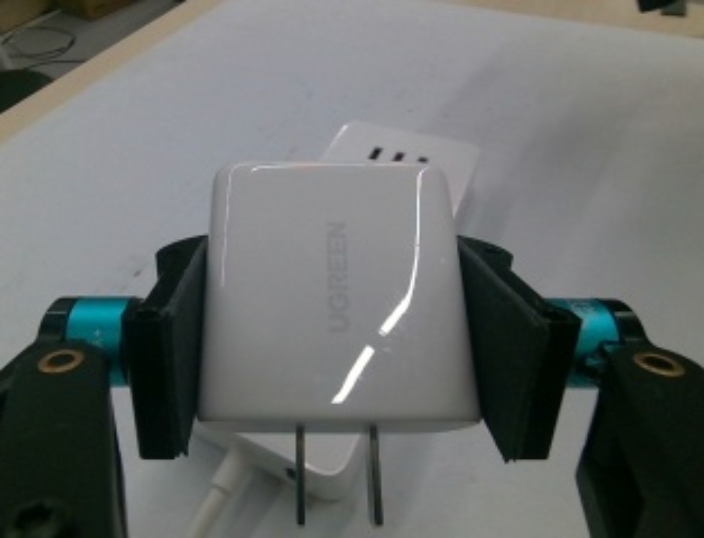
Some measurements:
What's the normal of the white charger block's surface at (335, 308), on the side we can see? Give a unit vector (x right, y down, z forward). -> (0.10, -0.36, -0.93)
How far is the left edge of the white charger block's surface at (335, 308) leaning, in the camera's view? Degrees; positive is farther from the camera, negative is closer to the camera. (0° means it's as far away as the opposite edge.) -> -4
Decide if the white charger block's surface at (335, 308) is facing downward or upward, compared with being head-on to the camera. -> Up.
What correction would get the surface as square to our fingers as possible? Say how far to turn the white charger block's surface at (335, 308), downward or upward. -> Turn it 39° down.
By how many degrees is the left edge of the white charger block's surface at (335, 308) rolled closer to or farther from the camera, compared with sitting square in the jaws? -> 2° farther.
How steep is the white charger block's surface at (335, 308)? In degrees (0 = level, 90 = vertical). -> 20°.
